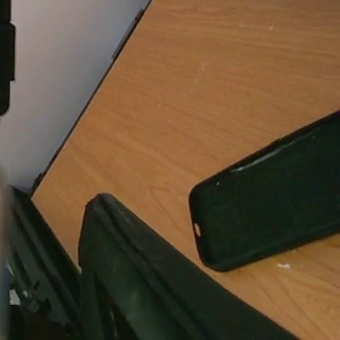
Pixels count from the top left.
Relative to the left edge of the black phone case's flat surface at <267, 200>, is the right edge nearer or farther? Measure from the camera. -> Nearer
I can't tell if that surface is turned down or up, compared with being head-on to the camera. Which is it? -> Up
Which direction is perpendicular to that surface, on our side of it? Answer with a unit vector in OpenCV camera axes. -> x=-0.66, y=-0.38, z=-0.65
